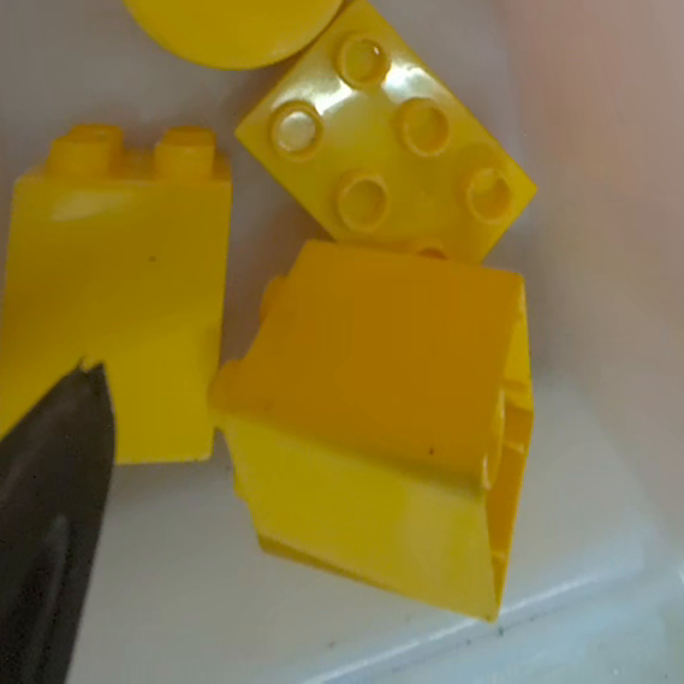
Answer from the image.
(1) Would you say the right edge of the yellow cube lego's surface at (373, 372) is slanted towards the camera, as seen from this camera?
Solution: Yes.
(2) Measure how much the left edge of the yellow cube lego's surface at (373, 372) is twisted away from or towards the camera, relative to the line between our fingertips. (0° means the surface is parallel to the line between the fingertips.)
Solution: Away by 7 degrees.
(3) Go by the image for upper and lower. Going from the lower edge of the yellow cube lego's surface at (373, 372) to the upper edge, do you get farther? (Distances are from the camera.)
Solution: Yes.
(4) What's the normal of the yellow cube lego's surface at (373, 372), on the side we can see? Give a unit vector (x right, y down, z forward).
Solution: x=-0.18, y=-0.58, z=-0.80
